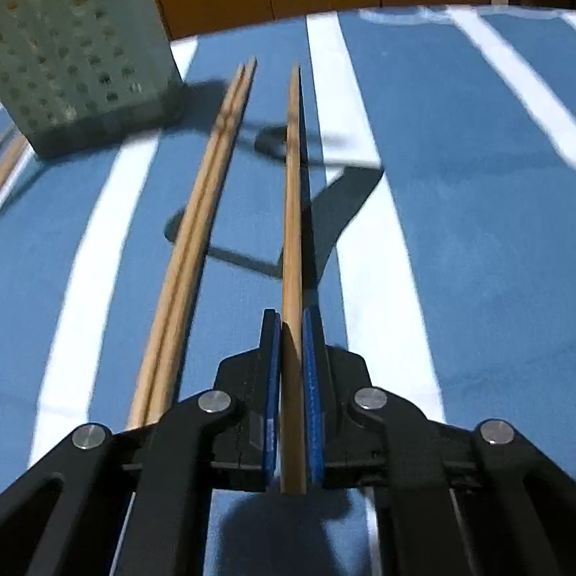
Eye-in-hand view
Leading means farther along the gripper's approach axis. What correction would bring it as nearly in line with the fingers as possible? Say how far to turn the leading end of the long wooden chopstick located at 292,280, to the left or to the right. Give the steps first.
Ends: upper 292,64; lower 292,494
Axis, lower to upper (right, down, forward): x=0.01, y=-0.80, z=0.60
Fingers: x=0.01, y=-0.42, z=0.91
Result: 0 degrees
